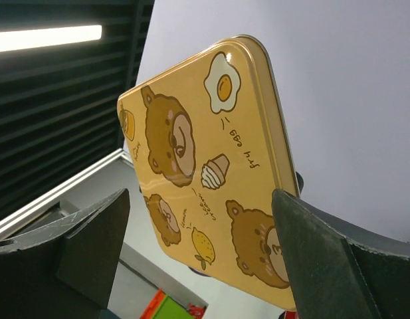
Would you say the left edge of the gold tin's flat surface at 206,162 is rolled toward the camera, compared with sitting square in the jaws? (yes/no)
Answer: no
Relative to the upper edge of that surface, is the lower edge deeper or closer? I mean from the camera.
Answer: deeper
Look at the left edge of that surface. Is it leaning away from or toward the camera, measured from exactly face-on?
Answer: away from the camera
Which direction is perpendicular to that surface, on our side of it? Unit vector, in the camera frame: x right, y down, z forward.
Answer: x=-0.71, y=0.30, z=-0.64
